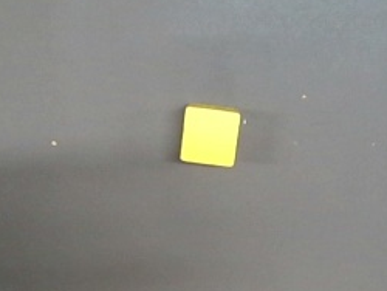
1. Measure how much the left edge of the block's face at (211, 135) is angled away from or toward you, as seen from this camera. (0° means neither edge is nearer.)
4 deg away.
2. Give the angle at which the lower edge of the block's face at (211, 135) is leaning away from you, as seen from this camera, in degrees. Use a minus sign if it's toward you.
5
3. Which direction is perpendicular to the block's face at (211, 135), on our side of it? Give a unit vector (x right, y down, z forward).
x=-0.09, y=0.10, z=-0.99
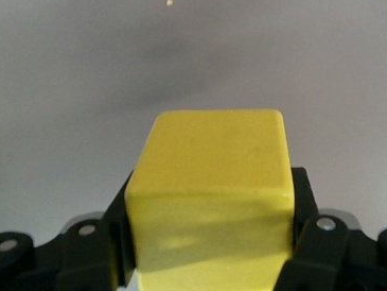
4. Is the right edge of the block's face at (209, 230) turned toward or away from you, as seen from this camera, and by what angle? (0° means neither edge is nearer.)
2 deg toward.
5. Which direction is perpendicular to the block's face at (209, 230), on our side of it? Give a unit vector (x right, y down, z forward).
x=-0.06, y=0.57, z=-0.82
